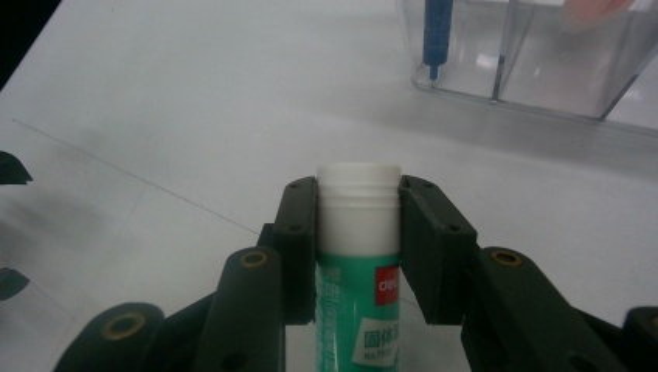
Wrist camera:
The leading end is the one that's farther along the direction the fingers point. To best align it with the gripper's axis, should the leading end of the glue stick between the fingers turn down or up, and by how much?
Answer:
Turn it down by 59°
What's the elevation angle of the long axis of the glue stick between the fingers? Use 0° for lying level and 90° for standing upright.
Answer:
7°
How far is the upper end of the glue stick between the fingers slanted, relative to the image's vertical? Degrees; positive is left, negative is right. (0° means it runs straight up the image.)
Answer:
1
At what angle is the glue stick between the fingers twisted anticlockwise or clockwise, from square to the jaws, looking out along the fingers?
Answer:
0°
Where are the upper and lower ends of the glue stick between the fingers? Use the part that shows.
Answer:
(357,162) and (360,371)
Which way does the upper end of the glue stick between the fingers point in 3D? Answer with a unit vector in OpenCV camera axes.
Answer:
[0.00, -0.98, 0.22]
